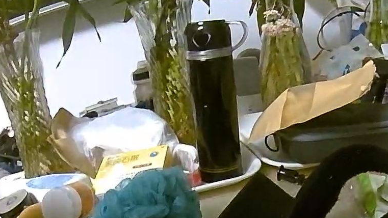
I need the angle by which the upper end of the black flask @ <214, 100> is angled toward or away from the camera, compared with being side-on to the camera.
toward the camera by 14°

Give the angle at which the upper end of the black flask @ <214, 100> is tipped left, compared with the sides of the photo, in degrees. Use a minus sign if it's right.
5

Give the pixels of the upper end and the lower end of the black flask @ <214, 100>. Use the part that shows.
<207, 20> and <222, 181>

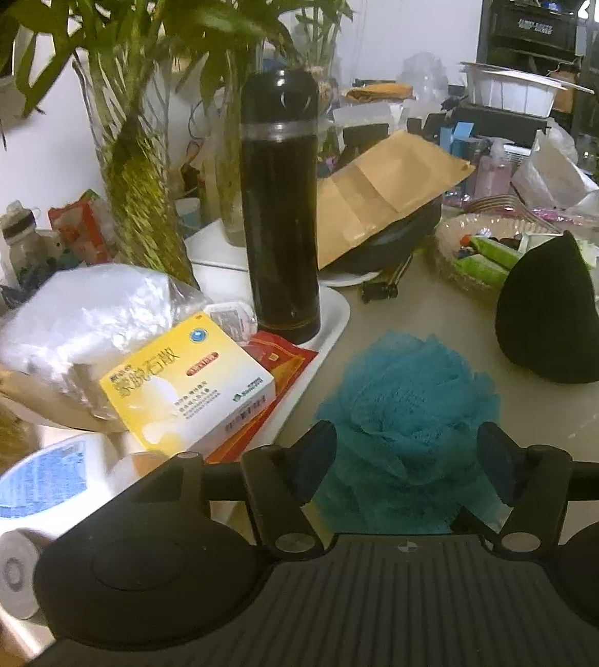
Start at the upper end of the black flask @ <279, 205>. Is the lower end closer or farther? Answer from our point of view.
farther

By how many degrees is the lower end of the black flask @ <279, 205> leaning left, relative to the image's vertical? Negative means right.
-2

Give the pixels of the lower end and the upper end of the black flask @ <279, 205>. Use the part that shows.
<289, 345> and <281, 67>

